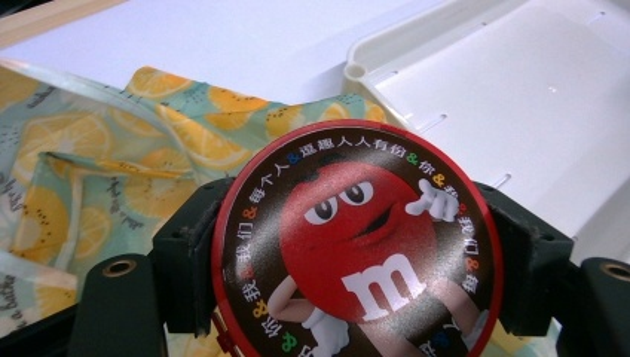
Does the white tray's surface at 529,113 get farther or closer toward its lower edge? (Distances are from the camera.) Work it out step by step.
Normal (right, down, forward): x=0.05, y=-0.45, z=-0.89
Result: Closer
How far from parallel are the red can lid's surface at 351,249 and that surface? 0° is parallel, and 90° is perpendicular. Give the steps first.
Normal (right, down, forward): x=0.06, y=-0.29, z=-0.96
Other normal: x=0.05, y=-0.45, z=-0.89
Result: 10°
